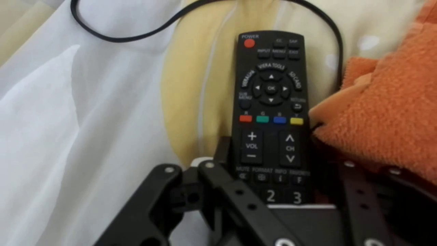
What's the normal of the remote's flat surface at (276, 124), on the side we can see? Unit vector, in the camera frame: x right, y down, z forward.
x=-0.11, y=-0.39, z=-0.91
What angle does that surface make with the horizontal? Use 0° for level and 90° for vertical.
7°
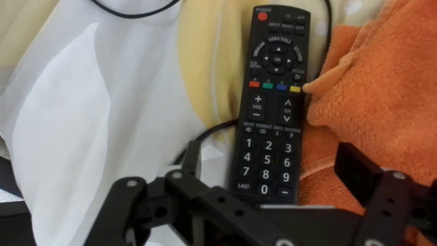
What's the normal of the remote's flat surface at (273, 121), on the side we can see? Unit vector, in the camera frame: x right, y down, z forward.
x=-0.06, y=-0.24, z=-0.97
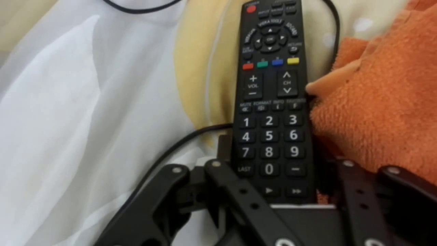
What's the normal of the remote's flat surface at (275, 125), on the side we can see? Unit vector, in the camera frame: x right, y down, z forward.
x=-0.24, y=-0.39, z=-0.89
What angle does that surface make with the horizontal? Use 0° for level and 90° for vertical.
12°
